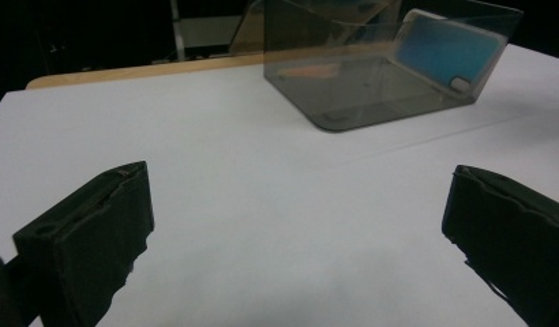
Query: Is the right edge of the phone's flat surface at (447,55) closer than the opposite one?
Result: no
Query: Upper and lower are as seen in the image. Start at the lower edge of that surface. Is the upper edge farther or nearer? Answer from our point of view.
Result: nearer
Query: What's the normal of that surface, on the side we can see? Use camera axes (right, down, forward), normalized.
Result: (0.43, 0.60, -0.68)
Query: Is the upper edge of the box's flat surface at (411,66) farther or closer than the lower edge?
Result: closer
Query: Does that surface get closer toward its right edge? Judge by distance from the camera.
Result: no
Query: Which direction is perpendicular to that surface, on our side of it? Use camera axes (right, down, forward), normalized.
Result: (0.42, 0.60, -0.68)
